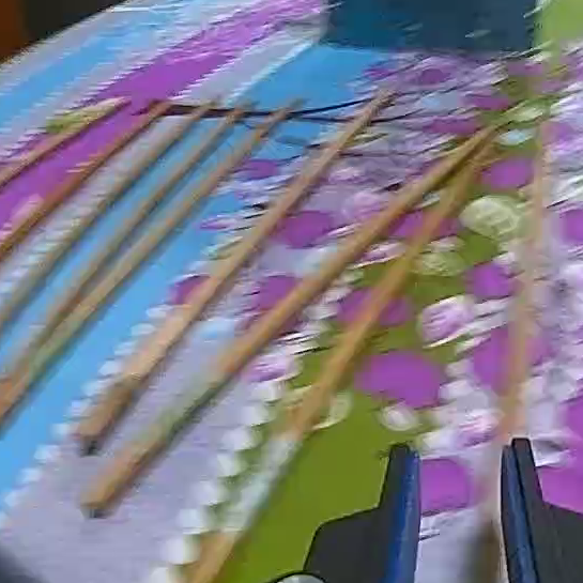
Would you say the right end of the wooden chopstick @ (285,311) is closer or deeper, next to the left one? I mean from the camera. Deeper
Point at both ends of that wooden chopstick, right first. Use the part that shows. (496,121) and (87,511)
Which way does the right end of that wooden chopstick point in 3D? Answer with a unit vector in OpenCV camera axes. [0.63, -0.57, 0.53]
